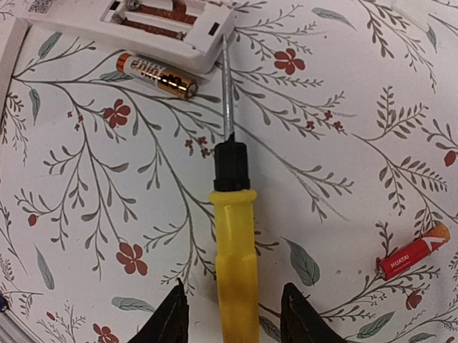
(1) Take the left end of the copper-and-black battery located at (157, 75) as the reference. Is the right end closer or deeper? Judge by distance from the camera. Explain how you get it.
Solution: Ends: right (196, 93); left (118, 58)
Axis, left to right (right, down, forward): [0.87, 0.48, -0.09]
Result: closer
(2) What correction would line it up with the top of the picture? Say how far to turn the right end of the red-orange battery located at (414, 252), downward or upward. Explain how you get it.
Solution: Ends: right (447, 228); left (379, 274)
Result: turn it 34 degrees down
